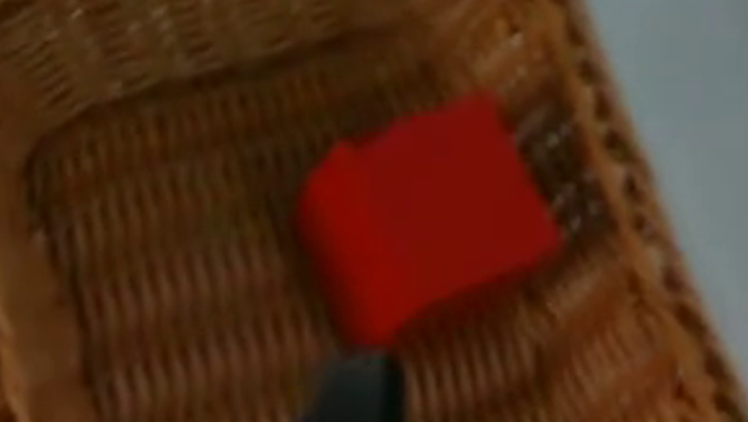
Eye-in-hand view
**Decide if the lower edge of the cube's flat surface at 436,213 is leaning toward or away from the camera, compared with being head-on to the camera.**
toward the camera

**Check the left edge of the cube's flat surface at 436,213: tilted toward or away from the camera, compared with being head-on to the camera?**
toward the camera

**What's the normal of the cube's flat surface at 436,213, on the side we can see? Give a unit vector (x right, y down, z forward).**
[0.22, -0.33, -0.92]

